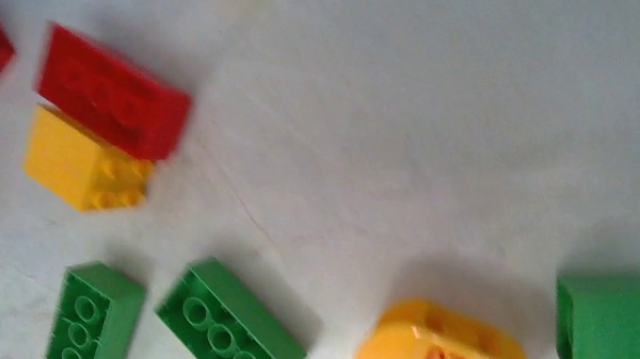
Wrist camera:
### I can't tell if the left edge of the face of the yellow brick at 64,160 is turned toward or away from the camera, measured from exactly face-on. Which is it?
away from the camera

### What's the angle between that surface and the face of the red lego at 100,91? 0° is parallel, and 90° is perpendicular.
2°

